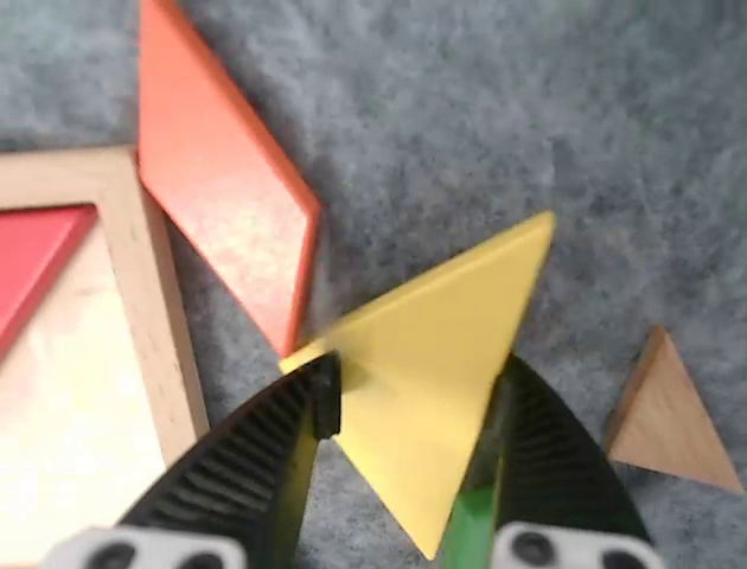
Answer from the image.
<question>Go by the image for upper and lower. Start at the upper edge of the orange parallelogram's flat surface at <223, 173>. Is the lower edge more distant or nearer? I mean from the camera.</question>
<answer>More distant</answer>
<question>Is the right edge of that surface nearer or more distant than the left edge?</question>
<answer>Nearer</answer>
